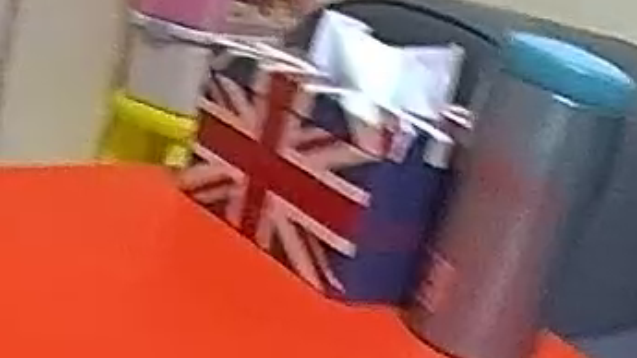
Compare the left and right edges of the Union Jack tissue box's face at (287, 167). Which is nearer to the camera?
right

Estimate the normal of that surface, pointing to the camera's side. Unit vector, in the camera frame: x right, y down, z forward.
(-0.80, -0.04, -0.60)

